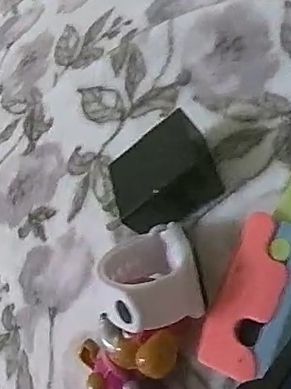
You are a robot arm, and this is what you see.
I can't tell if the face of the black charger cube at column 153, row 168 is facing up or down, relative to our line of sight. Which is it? up
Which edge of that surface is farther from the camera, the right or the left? left
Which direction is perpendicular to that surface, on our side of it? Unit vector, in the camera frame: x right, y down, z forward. (-0.61, -0.36, -0.71)
